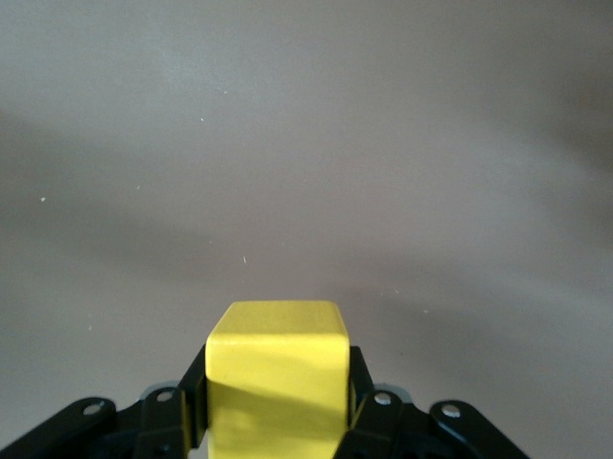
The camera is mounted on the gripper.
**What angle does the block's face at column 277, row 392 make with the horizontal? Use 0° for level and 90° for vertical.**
12 degrees

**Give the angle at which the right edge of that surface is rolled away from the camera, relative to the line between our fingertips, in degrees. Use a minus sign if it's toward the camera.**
1

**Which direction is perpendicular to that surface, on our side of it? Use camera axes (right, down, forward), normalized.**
(0.02, 0.01, -1.00)

